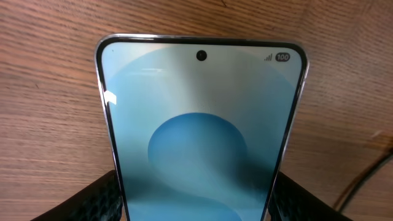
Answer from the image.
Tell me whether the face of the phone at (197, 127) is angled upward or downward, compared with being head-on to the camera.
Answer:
Down.
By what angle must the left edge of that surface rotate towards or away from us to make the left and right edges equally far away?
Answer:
0°.
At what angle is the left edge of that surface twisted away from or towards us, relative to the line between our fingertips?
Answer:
0°.
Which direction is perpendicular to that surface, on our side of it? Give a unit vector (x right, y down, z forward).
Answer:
x=0.00, y=0.41, z=-0.91
